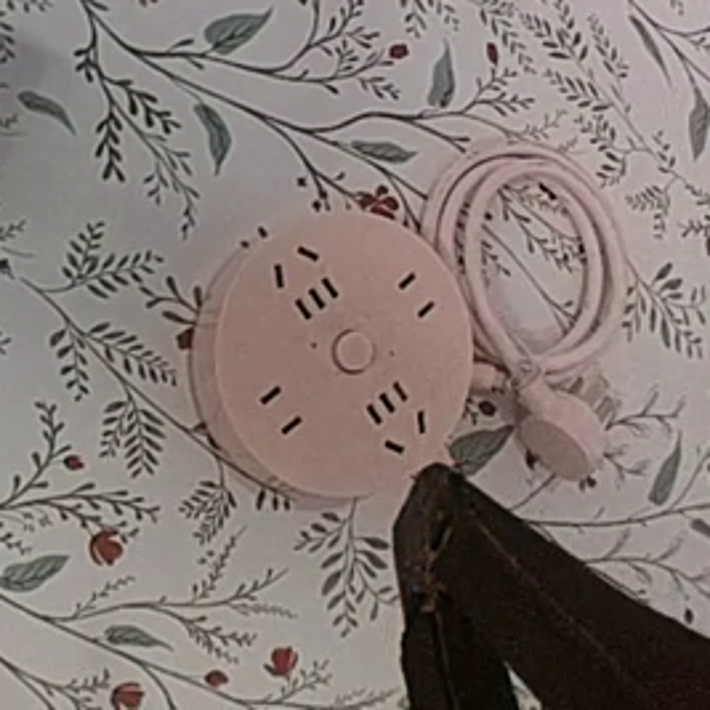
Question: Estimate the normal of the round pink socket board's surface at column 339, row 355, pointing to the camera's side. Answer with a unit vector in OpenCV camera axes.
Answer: [0.44, -0.07, -0.89]

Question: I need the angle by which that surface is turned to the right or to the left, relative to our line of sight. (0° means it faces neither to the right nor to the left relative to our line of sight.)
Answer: Right by 25 deg.

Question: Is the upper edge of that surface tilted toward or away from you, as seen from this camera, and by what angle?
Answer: Away by 5 deg.

